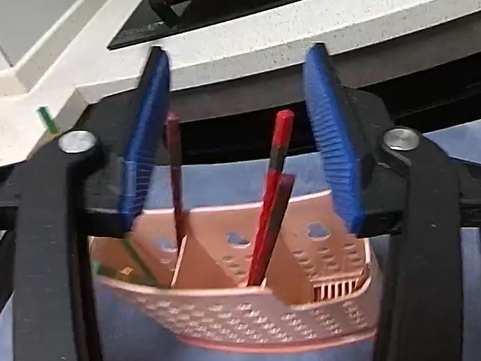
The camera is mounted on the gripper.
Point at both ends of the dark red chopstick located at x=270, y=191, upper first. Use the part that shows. x=287, y=109 and x=251, y=272
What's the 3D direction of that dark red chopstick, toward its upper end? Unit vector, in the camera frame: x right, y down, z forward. [0.12, -0.75, -0.65]
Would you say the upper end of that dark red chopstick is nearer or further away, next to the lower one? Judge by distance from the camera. nearer
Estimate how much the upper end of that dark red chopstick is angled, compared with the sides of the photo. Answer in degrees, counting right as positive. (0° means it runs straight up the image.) 12
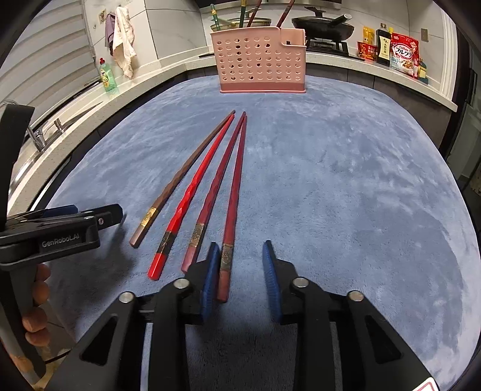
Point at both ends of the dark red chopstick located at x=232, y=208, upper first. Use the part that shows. x=245, y=115 and x=221, y=302
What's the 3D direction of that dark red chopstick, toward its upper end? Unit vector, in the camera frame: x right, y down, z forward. [0.08, -0.75, 0.65]
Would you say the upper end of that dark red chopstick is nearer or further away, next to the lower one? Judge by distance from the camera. further away
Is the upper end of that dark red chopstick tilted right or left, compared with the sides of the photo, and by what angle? 8 degrees right
